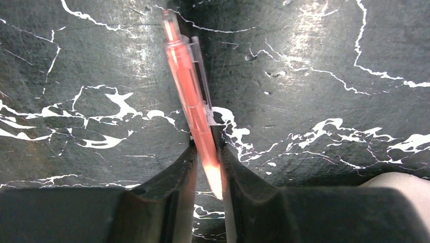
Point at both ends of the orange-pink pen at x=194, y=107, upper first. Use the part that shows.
x=166, y=9 and x=220, y=199

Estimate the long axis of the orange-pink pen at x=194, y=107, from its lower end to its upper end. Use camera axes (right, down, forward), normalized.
x=-0.17, y=-0.76, z=-0.63

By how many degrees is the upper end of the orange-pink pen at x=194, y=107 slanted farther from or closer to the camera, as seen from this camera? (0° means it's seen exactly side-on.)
42° closer to the camera

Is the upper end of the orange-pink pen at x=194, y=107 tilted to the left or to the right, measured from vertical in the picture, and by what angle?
16° to the left

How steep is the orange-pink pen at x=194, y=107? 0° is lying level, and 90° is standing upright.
4°

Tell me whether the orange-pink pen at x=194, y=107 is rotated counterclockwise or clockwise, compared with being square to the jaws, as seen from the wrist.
counterclockwise

